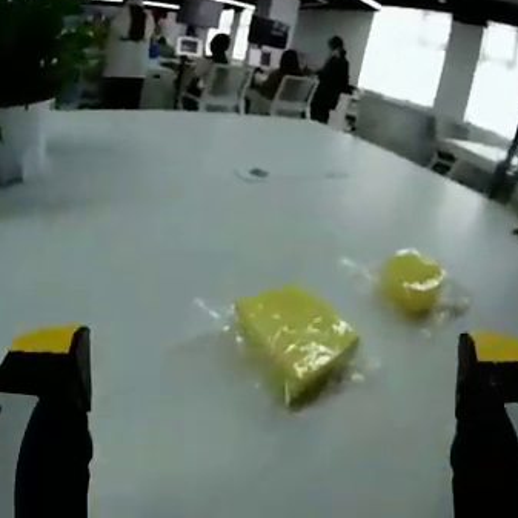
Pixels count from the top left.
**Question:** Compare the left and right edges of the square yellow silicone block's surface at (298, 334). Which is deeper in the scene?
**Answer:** The right edge.

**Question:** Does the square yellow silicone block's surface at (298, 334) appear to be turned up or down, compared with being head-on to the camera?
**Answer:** Up.

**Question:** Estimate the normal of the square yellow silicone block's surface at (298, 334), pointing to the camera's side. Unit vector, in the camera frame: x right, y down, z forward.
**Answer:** (0.17, -0.79, -0.58)

